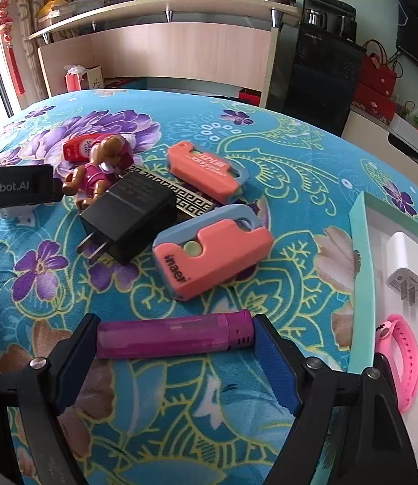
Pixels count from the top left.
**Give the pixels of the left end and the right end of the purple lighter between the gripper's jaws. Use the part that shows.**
95,342 and 254,327

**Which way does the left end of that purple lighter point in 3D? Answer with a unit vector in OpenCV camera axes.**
(-0.98, 0.08, -0.19)

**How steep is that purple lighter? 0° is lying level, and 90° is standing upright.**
1 degree

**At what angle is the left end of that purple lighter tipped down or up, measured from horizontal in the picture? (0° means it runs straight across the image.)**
Down by 5 degrees

